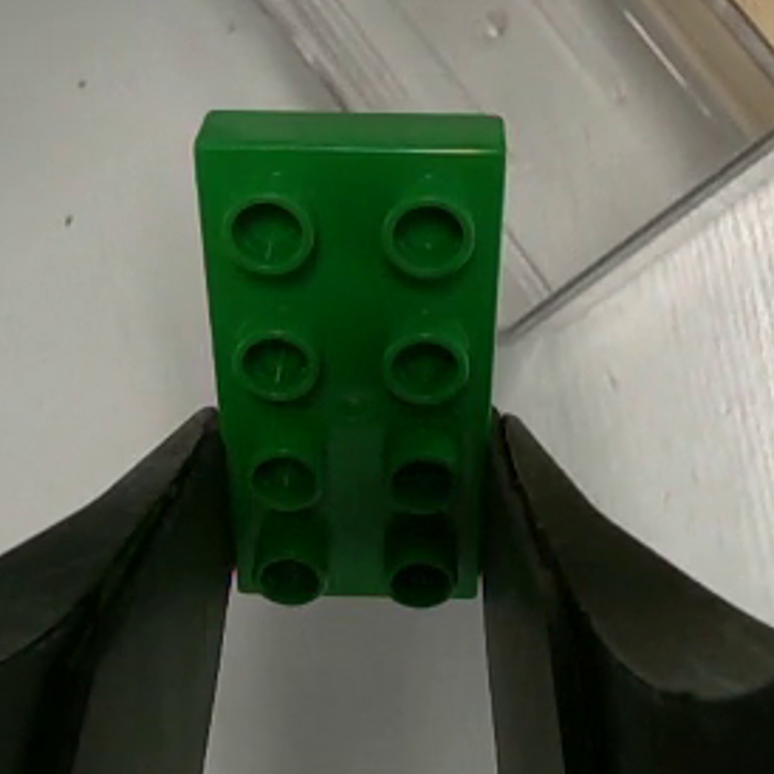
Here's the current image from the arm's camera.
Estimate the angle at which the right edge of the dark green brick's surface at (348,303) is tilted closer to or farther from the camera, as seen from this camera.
Closer by 5°.
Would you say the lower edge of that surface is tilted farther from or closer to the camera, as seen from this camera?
Farther.
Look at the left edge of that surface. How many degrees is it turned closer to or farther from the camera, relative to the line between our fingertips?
Farther by 2°.
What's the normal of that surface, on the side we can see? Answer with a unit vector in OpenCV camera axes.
[-0.05, 0.56, -0.83]
